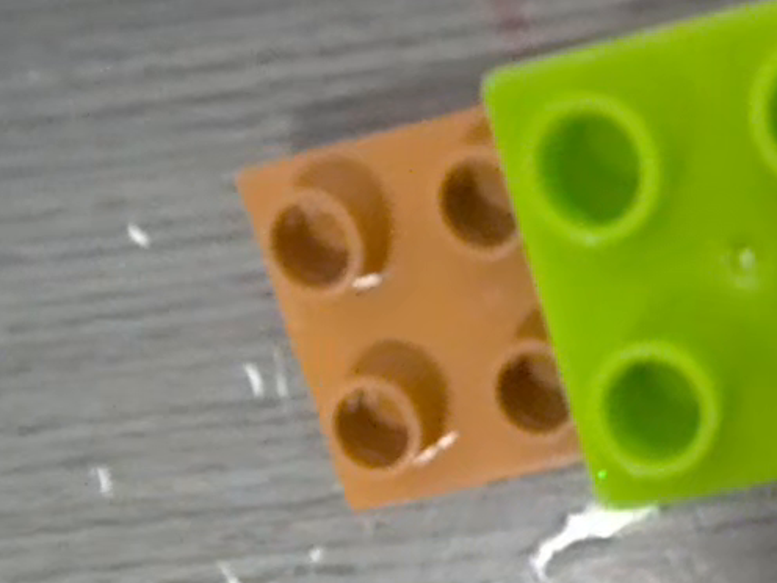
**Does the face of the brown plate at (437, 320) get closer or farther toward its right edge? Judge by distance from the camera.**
Closer.

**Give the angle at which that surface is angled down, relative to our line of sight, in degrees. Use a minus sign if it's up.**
10

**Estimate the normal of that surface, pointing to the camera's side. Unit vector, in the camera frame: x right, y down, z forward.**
[-0.48, 0.14, -0.87]

